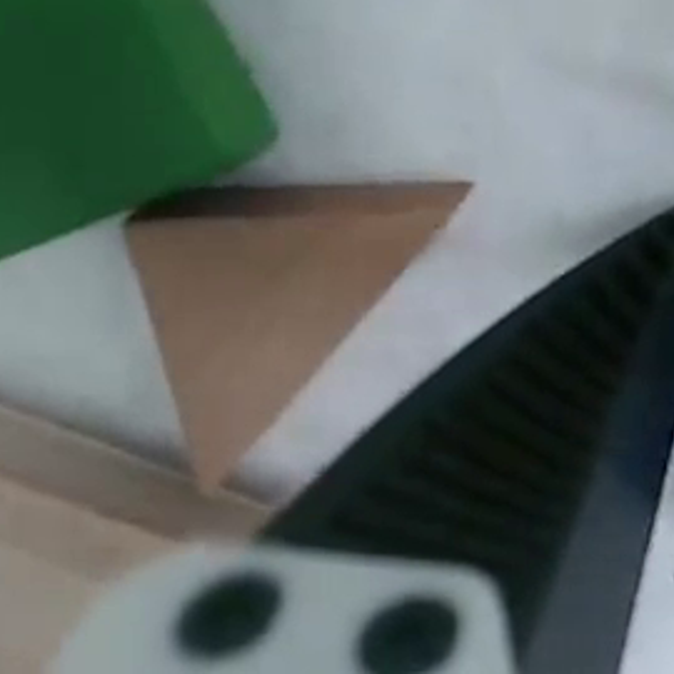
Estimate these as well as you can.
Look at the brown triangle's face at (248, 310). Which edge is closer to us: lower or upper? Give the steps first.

Normal (right, down, forward): [-0.30, 0.53, -0.79]
Result: The upper edge.

